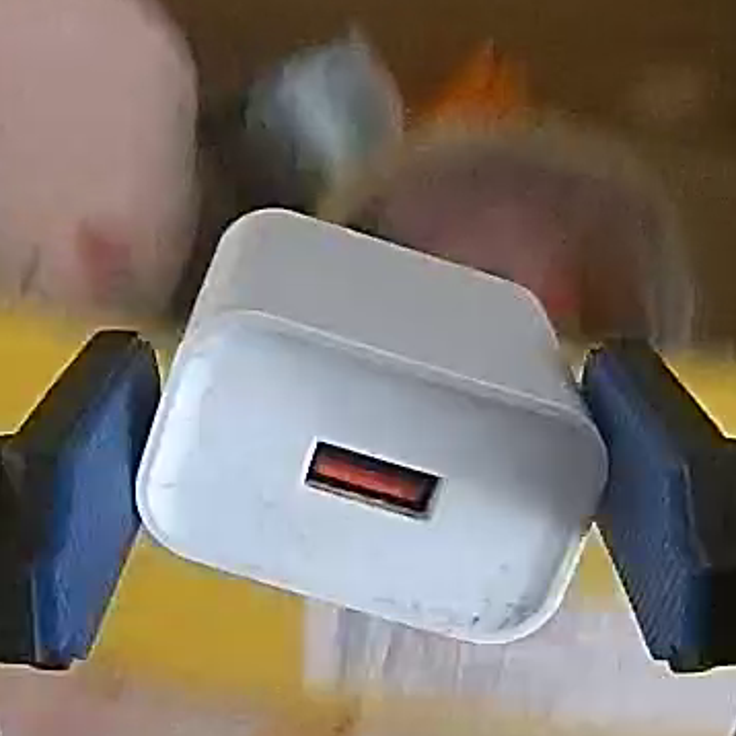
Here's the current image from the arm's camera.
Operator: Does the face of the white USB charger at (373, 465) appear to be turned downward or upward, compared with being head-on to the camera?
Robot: down
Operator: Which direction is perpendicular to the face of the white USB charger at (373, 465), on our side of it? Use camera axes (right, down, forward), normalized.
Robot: [0.00, 0.36, -0.93]
